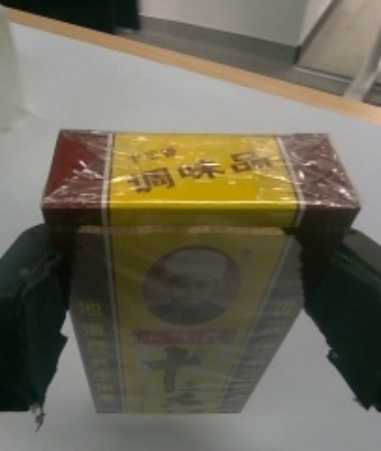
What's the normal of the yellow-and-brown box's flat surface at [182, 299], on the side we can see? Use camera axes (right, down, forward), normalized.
[0.08, 0.72, -0.69]
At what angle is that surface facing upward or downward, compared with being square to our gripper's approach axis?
Downward by 28 deg.
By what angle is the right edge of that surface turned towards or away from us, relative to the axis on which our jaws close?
Away from us by 1 deg.
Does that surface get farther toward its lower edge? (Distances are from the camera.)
Yes.
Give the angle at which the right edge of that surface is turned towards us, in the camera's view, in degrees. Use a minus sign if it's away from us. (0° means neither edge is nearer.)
-7
